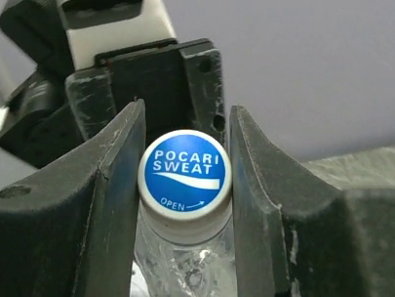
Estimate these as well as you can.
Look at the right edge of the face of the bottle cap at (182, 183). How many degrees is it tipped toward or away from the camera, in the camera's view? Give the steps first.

Normal (right, down, forward): (-0.05, -0.36, -0.93)
Result: Toward the camera by 5°

